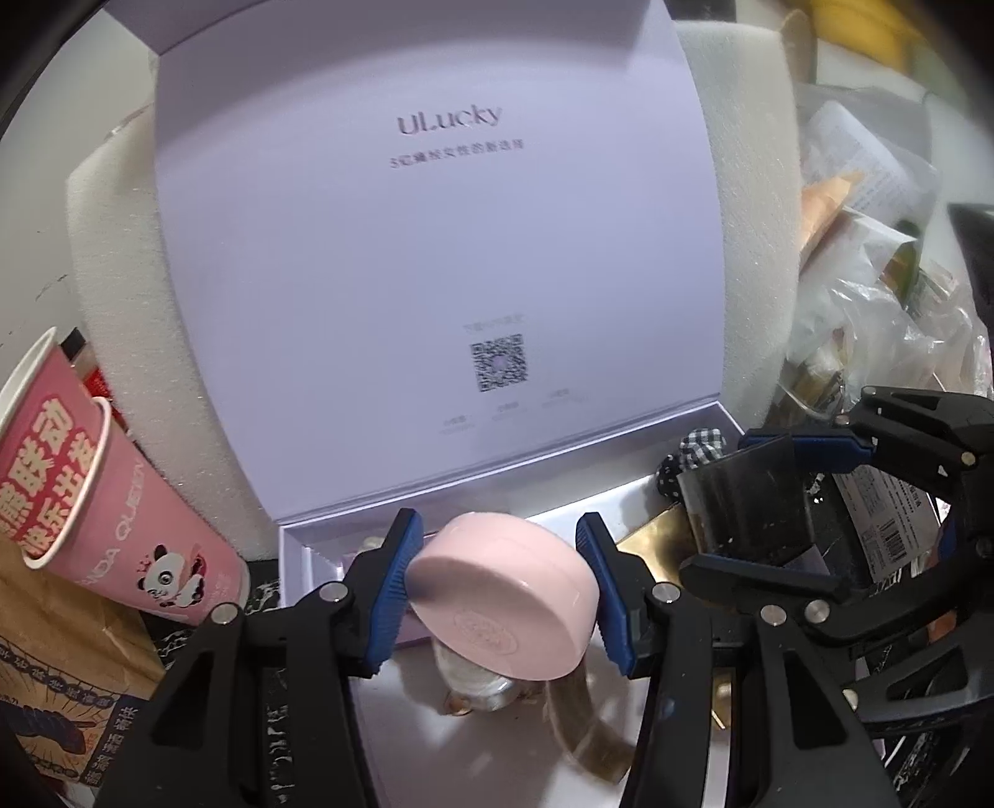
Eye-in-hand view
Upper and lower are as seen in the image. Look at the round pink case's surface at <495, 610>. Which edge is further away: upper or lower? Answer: the lower edge
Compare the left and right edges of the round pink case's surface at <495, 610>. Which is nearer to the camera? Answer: the right edge
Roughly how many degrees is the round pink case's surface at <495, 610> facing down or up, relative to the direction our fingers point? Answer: 11° down
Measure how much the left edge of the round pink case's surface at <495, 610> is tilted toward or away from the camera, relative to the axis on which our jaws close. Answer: 23° away from the camera
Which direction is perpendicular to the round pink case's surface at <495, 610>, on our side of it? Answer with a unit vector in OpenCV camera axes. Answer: [-0.37, 0.36, -0.85]
